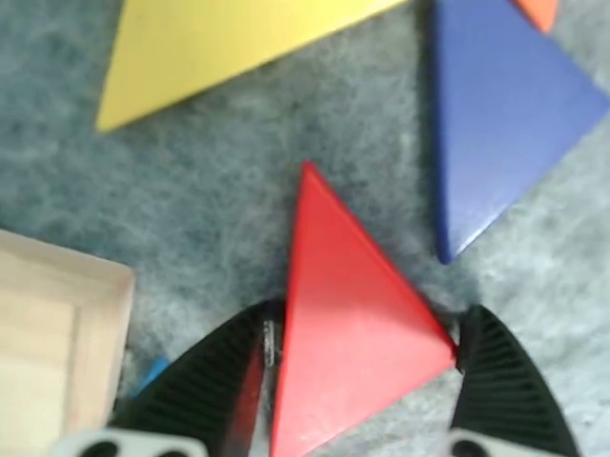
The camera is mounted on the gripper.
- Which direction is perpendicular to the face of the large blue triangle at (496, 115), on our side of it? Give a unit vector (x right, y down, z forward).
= [-0.08, 0.39, -0.92]
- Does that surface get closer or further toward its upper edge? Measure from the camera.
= closer
